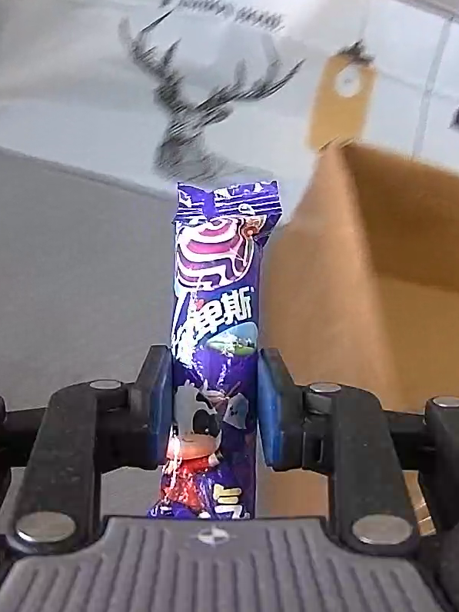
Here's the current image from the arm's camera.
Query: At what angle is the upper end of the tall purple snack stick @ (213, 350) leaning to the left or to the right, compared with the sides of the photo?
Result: right by 1 deg
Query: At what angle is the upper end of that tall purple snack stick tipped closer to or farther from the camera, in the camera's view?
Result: farther by 17 deg
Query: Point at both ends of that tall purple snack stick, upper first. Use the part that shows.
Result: (216, 178) and (209, 520)
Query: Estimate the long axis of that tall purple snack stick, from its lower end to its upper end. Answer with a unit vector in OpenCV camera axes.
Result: [0.01, -0.94, 0.34]
